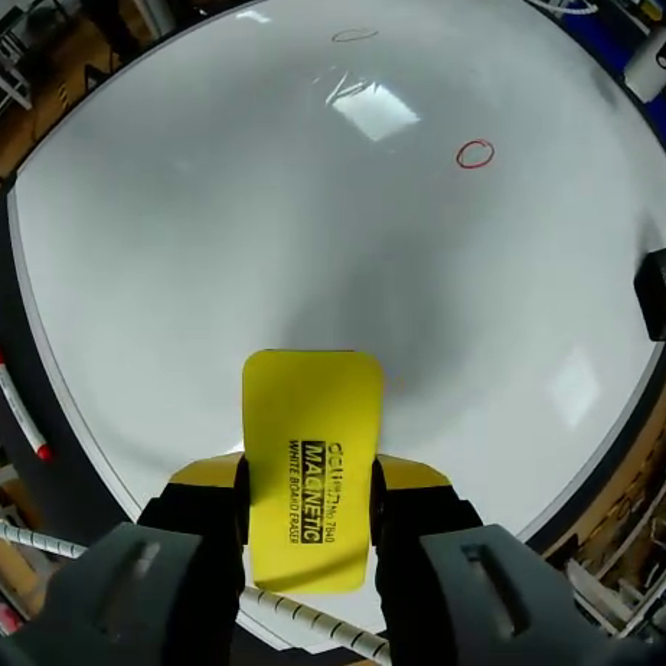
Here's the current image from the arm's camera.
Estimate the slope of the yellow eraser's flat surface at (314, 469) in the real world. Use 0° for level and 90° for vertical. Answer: 5 degrees
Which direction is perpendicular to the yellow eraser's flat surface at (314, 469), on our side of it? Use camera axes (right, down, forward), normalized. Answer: x=0.09, y=-0.11, z=-0.99
